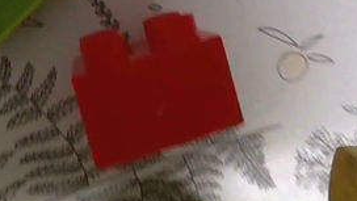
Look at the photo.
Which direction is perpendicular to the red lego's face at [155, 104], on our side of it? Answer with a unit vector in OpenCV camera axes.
(0.20, 0.17, -0.97)
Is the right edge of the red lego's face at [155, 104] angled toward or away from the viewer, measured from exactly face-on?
Away.
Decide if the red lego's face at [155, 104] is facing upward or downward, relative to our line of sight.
Down.
